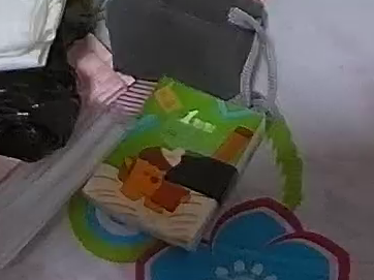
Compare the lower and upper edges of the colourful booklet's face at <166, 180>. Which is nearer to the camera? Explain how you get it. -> Normal (right, down, forward): (-0.09, -0.41, -0.91)
Result: lower
